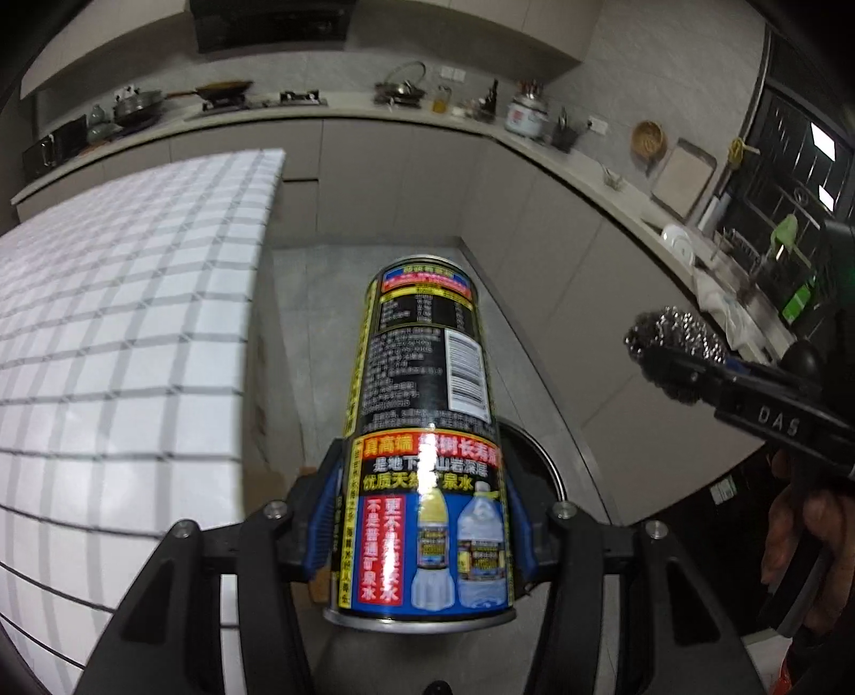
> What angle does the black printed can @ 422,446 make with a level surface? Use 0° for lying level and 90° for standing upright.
5°.
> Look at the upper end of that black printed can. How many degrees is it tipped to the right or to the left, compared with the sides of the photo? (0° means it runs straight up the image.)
Right by 3°.
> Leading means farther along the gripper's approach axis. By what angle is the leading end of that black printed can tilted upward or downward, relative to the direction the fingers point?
Up by 39°.
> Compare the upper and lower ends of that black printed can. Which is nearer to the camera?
Lower.
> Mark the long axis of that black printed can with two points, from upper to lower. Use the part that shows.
430,255 and 412,633
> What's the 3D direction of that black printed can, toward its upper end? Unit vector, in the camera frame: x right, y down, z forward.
x=0.03, y=-0.77, z=0.63
